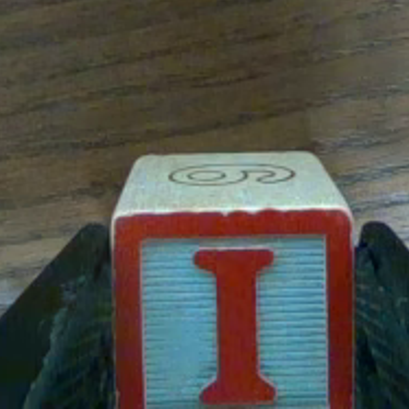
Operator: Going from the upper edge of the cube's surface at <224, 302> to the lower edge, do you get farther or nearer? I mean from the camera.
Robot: Farther
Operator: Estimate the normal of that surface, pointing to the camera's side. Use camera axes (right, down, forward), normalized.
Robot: x=-0.02, y=0.22, z=-0.97
